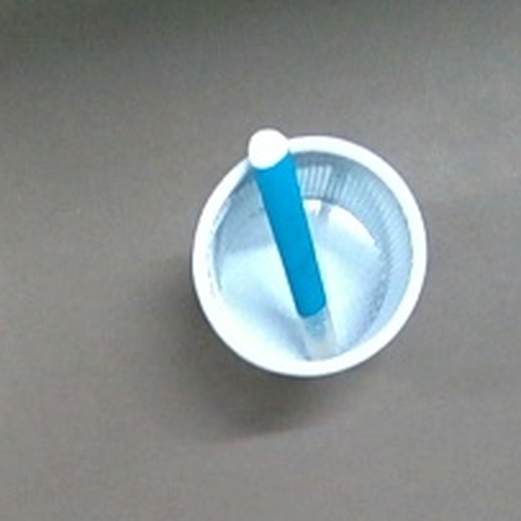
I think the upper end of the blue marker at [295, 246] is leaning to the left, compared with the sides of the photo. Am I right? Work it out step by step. Ends: upper [264, 129]; lower [325, 357]
Result: yes
